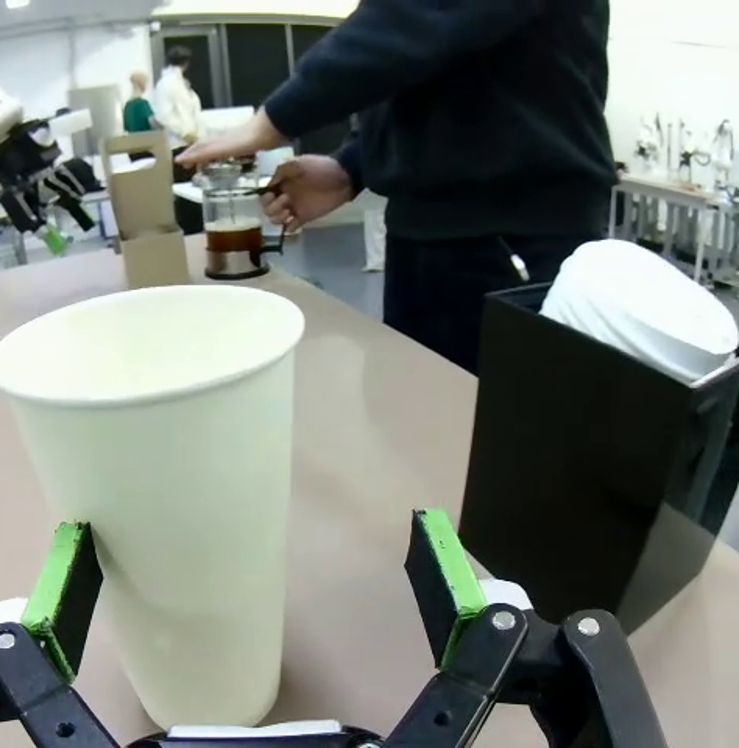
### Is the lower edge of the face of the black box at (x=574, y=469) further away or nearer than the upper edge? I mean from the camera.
Further away

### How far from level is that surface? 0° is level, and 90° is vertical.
89°

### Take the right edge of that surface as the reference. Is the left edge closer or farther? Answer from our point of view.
Farther

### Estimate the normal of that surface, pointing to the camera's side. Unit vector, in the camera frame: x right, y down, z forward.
x=-0.84, y=0.23, z=-0.49

